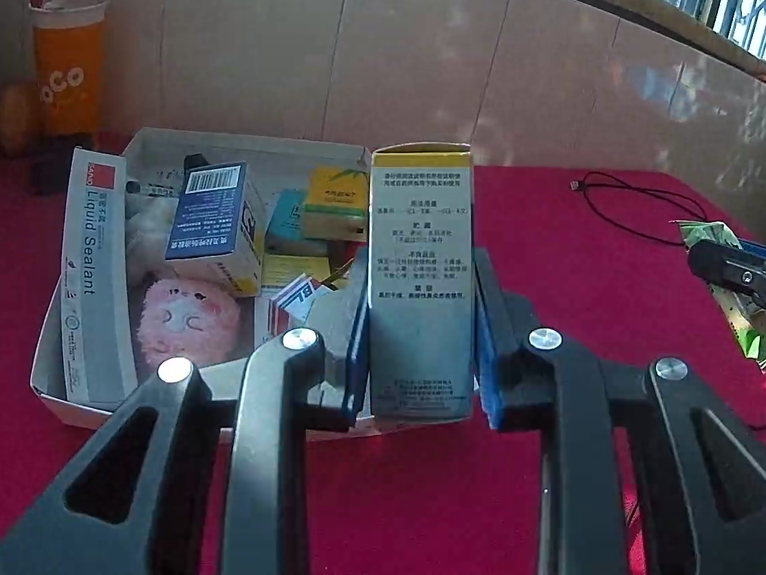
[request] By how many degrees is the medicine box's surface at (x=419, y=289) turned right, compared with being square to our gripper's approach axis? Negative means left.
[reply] -3
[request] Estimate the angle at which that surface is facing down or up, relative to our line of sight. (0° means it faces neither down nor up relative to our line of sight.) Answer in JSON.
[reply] {"direction": "down", "degrees": 5}
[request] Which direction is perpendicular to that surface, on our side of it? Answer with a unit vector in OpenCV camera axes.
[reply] x=-0.13, y=0.08, z=-0.99
